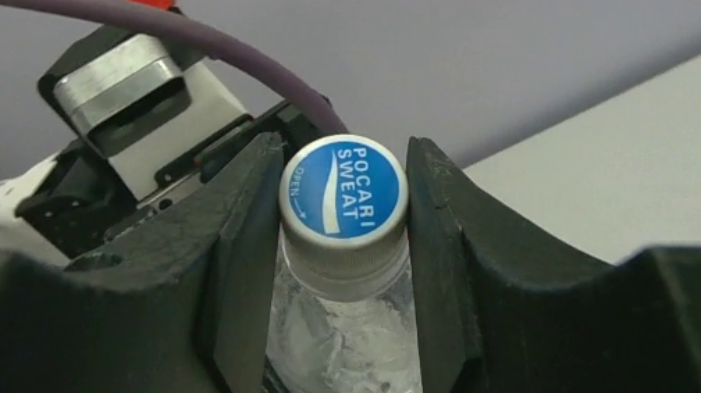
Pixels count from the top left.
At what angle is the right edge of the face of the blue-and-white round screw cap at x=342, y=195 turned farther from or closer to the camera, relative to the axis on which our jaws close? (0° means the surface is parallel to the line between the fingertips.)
1° closer to the camera

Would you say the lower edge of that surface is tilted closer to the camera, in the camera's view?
yes

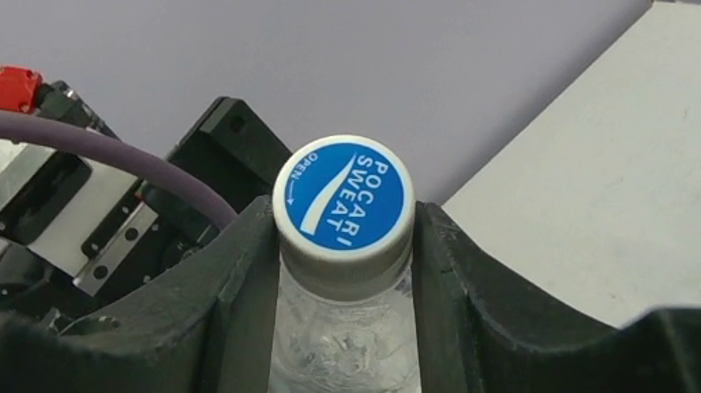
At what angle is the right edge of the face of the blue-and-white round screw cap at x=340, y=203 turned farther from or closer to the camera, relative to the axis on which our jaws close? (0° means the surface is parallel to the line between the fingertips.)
1° farther from the camera

